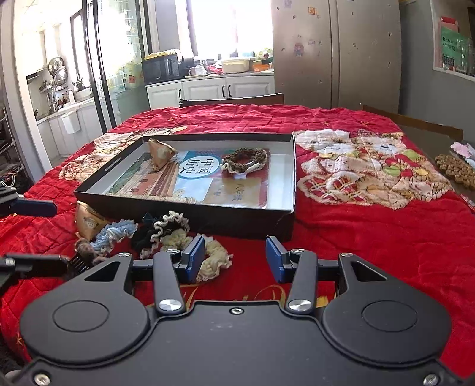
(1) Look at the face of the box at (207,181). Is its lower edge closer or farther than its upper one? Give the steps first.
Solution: Normal (right, down, forward): x=-0.09, y=-0.80, z=-0.59
Result: closer
